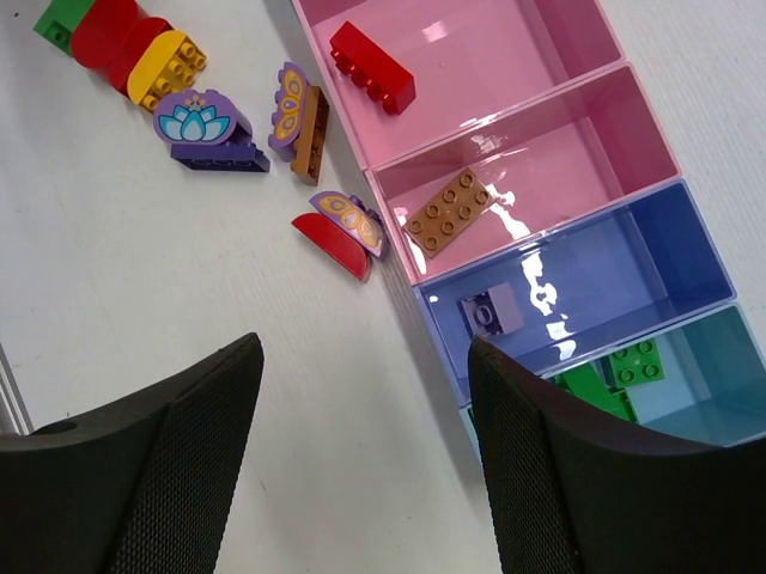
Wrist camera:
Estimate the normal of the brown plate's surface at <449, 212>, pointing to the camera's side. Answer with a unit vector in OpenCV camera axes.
[-0.11, -0.02, -0.99]

